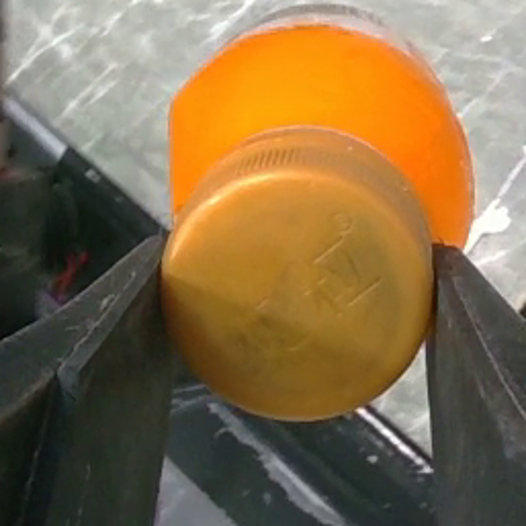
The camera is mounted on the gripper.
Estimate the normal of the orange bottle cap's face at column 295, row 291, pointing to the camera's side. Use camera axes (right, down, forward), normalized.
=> (-0.14, 0.31, -0.94)
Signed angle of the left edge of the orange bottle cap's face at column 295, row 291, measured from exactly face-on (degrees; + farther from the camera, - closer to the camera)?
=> 7
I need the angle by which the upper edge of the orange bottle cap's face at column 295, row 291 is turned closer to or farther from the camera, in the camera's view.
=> Closer to the camera by 20°
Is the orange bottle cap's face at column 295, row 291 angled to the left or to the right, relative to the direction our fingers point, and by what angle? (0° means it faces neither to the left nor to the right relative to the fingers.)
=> To the left by 4°
